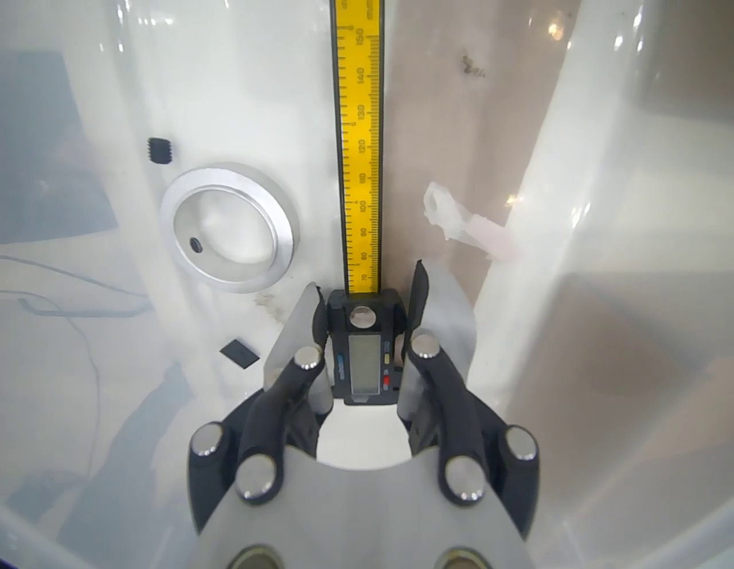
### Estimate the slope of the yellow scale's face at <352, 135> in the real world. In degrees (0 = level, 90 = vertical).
1 deg

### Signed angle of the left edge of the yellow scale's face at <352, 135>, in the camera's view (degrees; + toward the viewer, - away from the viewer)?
1

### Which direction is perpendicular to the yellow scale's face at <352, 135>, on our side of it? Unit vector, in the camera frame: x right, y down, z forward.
[0.06, 0.48, -0.88]

